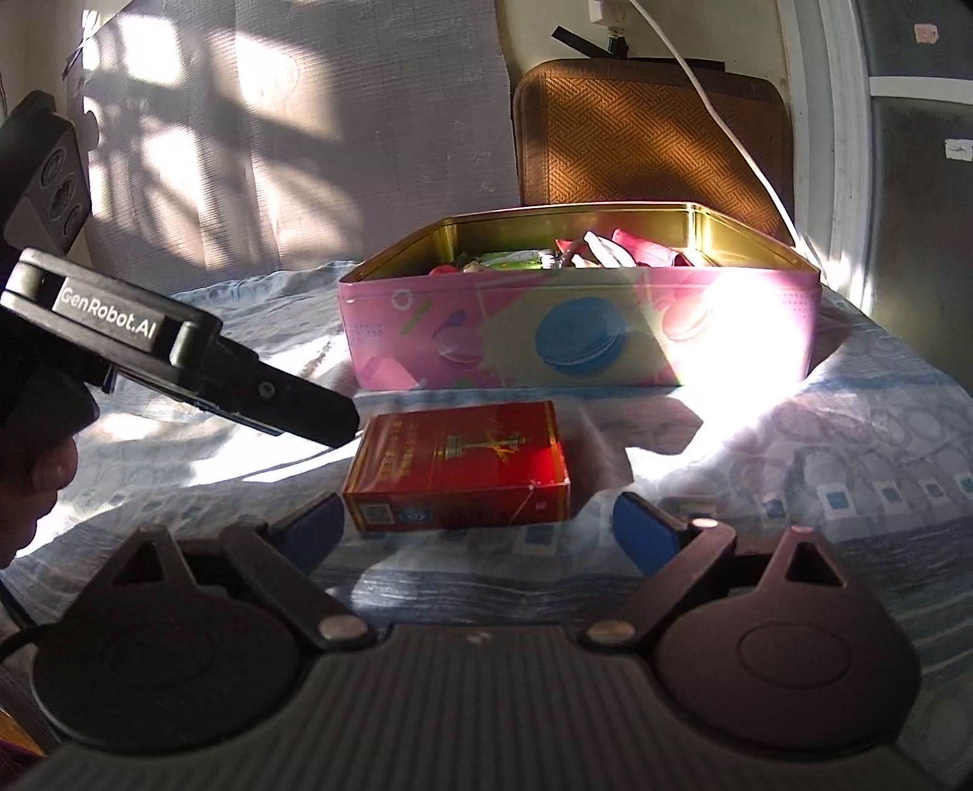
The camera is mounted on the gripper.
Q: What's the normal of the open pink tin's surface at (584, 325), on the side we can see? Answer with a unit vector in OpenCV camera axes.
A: x=-0.16, y=0.49, z=-0.86
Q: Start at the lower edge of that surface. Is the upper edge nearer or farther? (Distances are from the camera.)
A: Nearer.
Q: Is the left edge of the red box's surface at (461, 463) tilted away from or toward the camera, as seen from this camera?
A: Away from the camera.
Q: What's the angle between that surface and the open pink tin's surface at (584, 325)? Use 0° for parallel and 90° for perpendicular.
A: 85°.
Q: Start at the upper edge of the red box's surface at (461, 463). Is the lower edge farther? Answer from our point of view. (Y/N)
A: N
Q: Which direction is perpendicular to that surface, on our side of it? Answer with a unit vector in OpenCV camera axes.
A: x=-0.10, y=-0.83, z=-0.55
